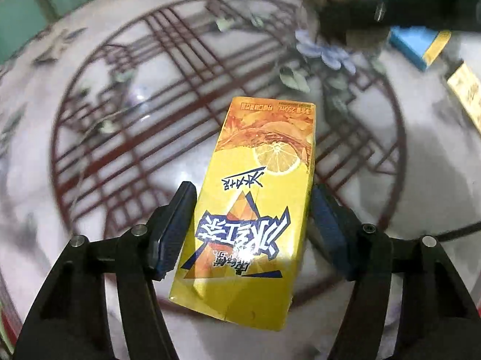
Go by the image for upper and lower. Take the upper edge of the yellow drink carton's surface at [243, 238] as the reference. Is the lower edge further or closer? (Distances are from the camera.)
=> Closer.
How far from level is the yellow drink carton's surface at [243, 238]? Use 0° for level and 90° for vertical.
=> 16 degrees.
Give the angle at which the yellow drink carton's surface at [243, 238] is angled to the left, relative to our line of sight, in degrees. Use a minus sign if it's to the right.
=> 7
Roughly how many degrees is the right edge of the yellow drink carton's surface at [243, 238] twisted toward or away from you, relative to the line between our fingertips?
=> 6 degrees toward me.
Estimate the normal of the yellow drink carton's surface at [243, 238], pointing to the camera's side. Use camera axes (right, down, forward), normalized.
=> x=-0.13, y=-0.48, z=-0.87
